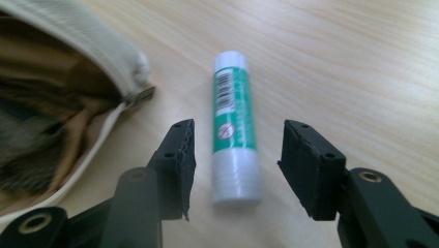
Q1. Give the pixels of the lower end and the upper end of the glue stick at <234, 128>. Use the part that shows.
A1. <237, 206> and <231, 51>

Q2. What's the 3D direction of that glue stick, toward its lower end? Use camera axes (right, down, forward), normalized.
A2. (0.00, 0.83, -0.56)

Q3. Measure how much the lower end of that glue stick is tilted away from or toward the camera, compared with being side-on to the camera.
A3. Toward by 37 deg

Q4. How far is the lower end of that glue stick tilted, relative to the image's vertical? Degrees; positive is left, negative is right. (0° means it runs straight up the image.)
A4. -2

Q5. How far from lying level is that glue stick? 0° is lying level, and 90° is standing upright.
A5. 5 deg

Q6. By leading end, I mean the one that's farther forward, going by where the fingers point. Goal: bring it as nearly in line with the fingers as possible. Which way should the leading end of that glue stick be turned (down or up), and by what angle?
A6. Turn it down by 38 deg

